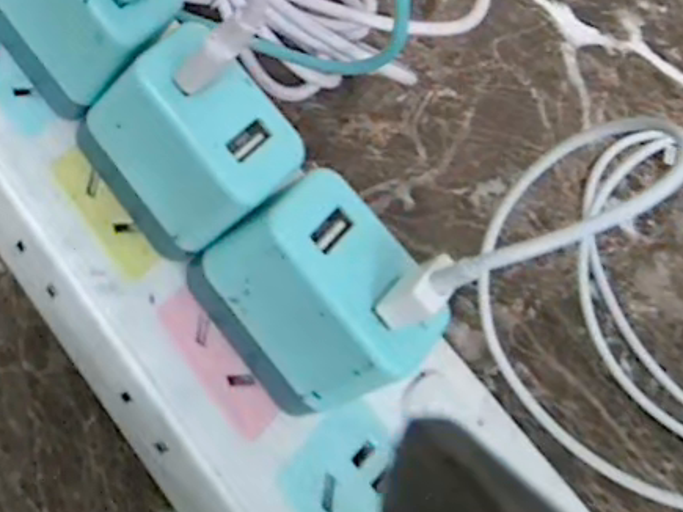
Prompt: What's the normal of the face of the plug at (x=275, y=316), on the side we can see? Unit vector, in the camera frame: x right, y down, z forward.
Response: x=-0.52, y=0.56, z=-0.65

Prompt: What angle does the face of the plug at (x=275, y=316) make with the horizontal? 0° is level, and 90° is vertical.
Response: 87 deg

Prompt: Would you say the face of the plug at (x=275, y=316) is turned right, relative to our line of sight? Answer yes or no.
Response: No

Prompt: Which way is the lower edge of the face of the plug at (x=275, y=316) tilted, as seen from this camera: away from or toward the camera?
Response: Away

